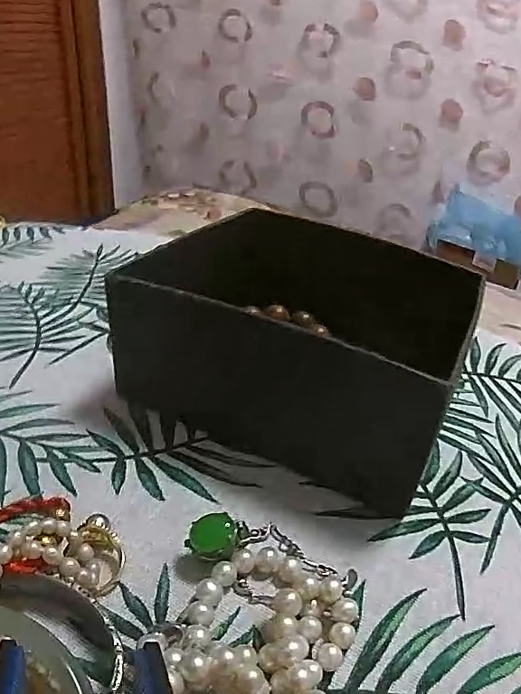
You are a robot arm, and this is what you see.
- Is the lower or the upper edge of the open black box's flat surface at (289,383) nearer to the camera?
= upper
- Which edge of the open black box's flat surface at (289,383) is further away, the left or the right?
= left
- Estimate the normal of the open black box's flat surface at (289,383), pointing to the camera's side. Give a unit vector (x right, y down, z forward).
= x=-0.45, y=0.41, z=-0.80
